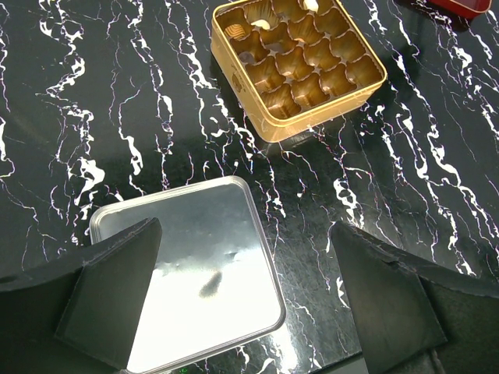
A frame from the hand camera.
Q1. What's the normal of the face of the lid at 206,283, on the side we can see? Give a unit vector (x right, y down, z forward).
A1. x=0.15, y=-0.28, z=-0.95

